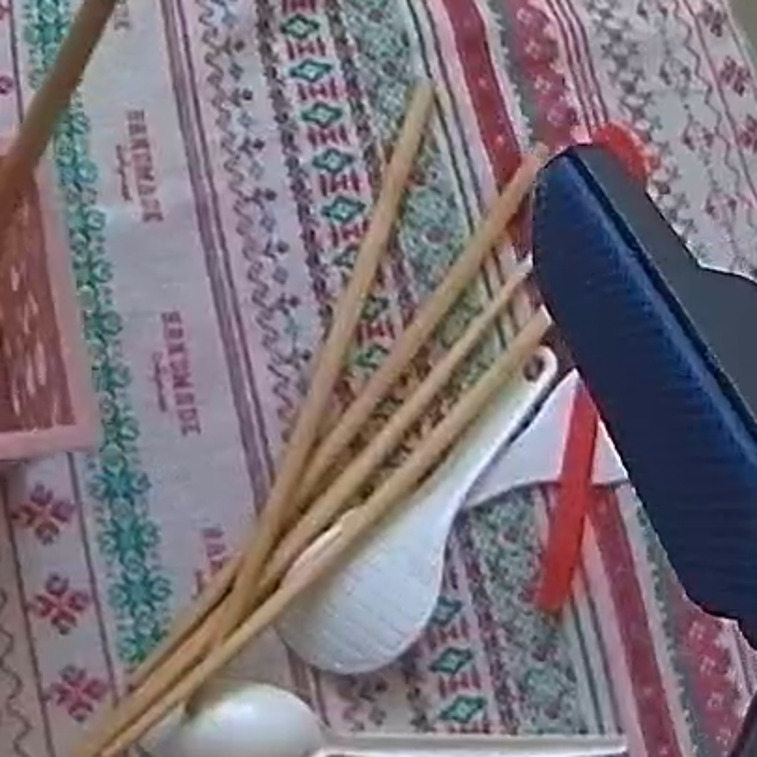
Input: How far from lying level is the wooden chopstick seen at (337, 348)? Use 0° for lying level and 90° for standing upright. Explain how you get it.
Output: Ends: upper (425, 83); lower (236, 606)
Axis, lower to upper (right, down, forward): x=0.28, y=-0.90, z=0.34
Up: x=0.37, y=-0.20, z=-0.91
Result: 1 deg
